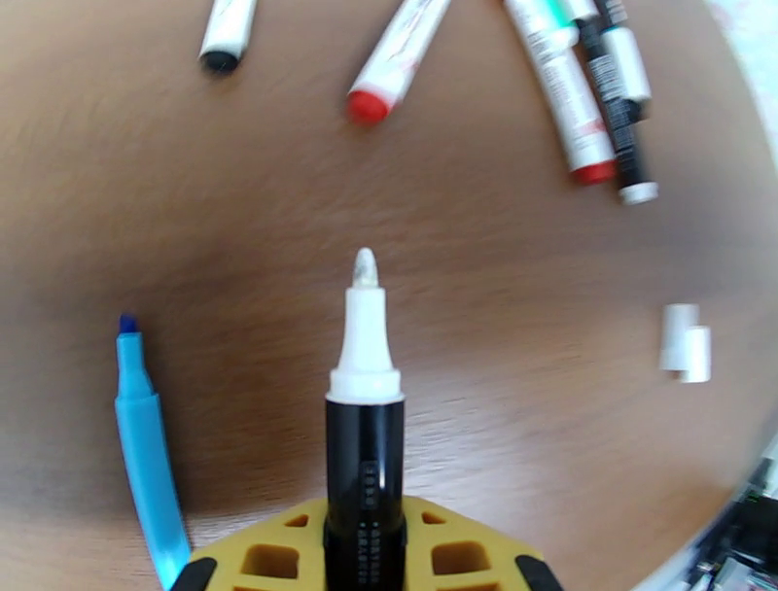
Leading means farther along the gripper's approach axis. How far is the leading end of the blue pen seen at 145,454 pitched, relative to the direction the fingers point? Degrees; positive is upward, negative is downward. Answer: 59
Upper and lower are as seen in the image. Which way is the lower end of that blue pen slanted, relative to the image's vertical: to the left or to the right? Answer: Right.
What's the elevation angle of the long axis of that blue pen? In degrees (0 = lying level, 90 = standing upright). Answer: 3 deg.
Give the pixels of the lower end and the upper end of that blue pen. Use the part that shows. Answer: 181,587 and 129,315
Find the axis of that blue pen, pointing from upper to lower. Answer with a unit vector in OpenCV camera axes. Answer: [0.09, 0.99, -0.08]
